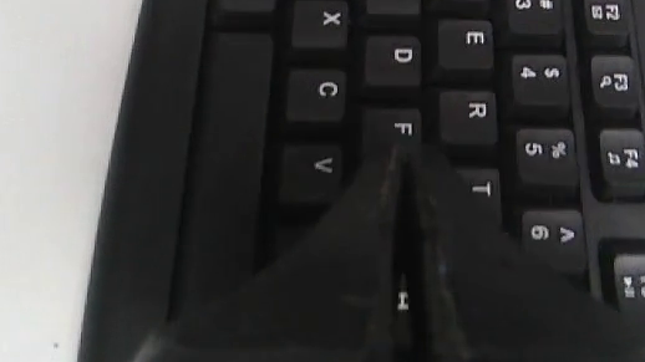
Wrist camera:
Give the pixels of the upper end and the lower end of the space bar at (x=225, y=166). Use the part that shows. (x=238, y=31) and (x=211, y=315)
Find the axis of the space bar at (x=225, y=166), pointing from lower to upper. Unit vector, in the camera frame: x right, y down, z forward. [0.03, -0.99, 0.13]
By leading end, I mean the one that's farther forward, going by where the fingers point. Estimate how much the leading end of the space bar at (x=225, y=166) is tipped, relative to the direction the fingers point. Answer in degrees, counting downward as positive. -50
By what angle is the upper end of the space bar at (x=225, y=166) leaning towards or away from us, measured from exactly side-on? 9° away.
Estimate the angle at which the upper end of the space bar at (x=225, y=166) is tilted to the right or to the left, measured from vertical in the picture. 5° right.
